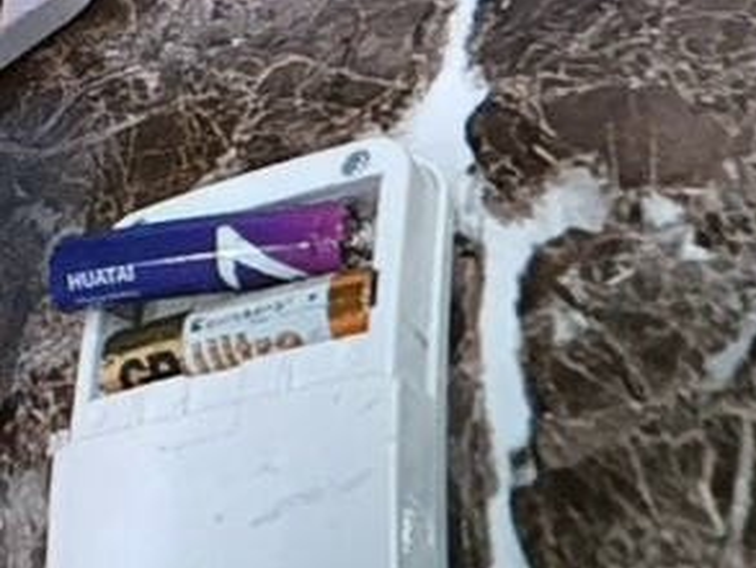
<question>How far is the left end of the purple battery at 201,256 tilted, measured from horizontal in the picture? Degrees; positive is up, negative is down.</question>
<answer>-7</answer>
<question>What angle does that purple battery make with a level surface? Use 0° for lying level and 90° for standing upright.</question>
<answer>11 degrees</answer>
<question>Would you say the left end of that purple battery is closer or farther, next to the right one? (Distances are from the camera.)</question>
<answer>farther</answer>
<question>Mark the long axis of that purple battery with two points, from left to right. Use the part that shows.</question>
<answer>51,278 and 352,241</answer>
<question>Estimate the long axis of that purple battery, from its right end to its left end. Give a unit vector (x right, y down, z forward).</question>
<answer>[-0.96, 0.02, 0.29]</answer>
